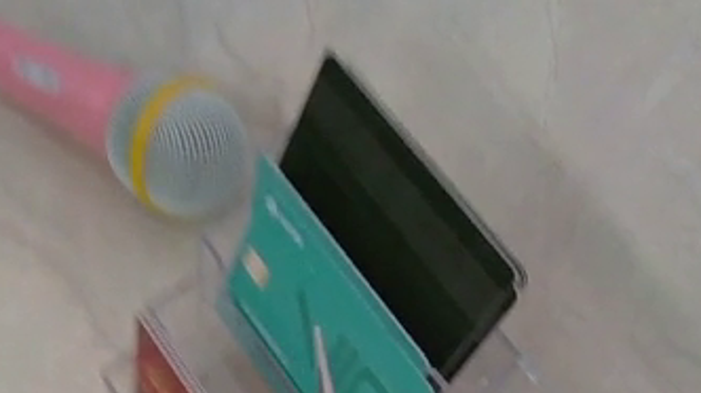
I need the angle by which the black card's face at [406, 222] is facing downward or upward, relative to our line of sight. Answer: 0°
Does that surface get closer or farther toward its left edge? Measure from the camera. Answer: farther
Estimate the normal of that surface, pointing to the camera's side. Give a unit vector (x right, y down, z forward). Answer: [-0.66, -0.02, -0.75]
